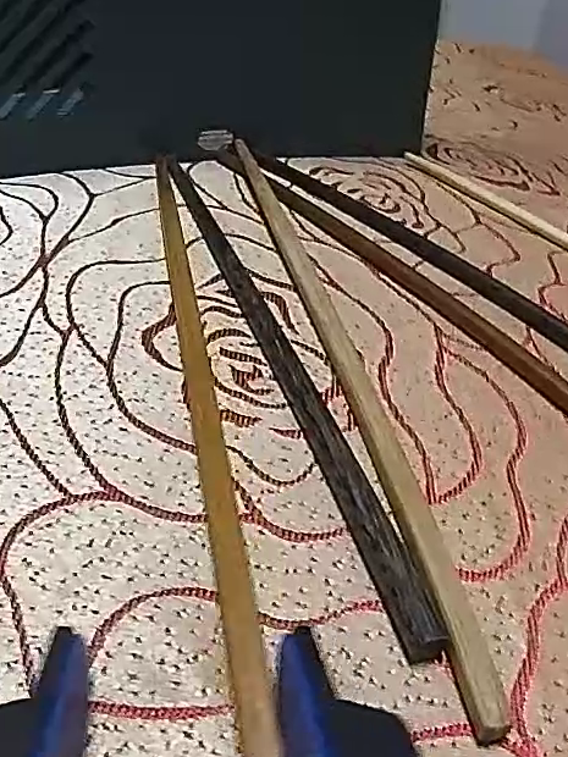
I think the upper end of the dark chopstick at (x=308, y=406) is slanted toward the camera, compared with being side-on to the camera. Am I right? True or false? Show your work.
Ends: upper (x=168, y=161); lower (x=435, y=659)
Axis, lower to upper (right, down, forward): x=-0.30, y=-0.58, z=0.76
Result: False

